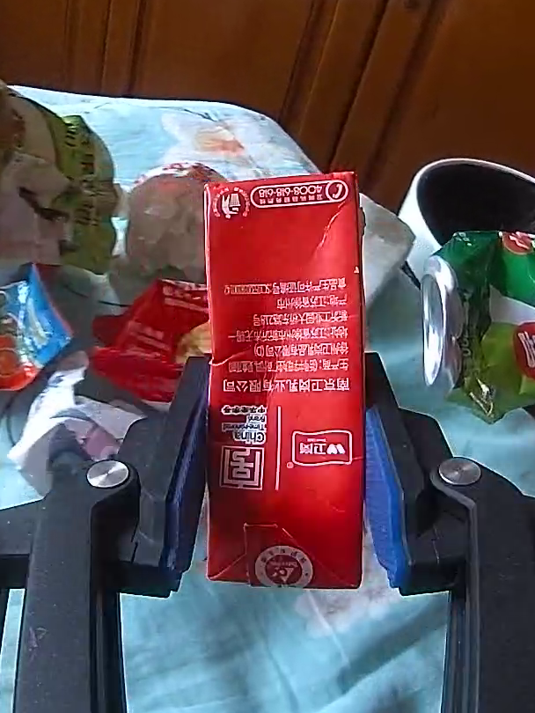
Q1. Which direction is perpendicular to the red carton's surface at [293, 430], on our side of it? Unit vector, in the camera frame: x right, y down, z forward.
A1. (-0.20, -0.05, -0.98)

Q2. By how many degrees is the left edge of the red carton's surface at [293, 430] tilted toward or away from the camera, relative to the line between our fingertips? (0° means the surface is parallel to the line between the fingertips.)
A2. 10° away

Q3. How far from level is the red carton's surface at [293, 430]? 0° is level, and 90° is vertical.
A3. 41°

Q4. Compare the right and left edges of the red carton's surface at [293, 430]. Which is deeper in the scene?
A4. left

